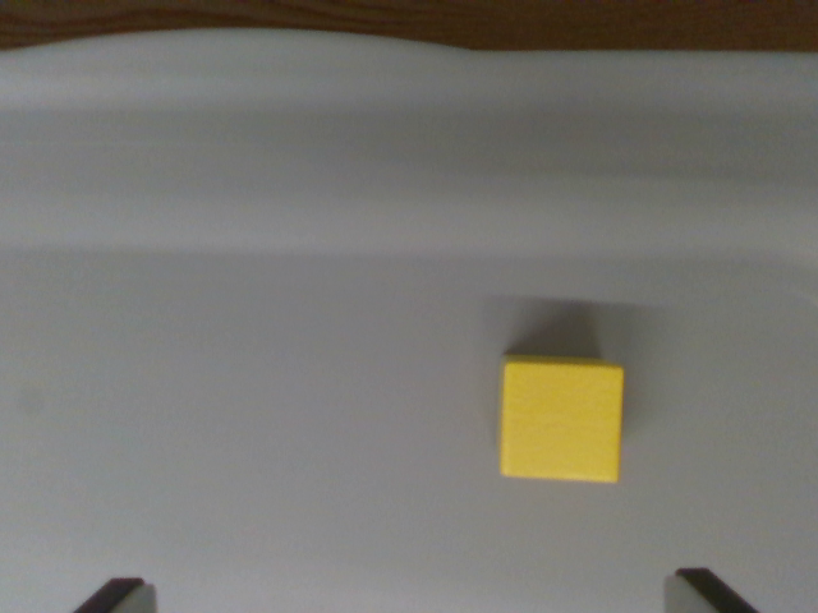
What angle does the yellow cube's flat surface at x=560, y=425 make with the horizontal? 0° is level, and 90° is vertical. 0 degrees.
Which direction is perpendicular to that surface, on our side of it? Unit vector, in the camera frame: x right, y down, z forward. [-0.06, 0.04, -1.00]
